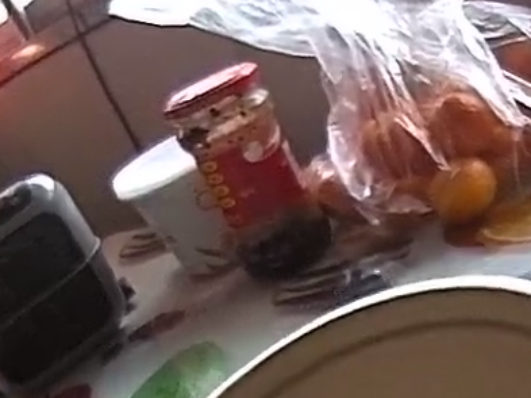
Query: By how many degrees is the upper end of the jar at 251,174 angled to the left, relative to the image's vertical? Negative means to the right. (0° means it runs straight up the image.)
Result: 23
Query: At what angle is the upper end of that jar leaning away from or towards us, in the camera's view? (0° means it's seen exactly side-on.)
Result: towards us by 16°
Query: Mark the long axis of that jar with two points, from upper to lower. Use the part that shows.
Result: 210,75 and 293,274
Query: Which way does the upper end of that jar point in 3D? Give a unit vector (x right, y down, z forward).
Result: x=-0.37, y=-0.88, z=-0.31
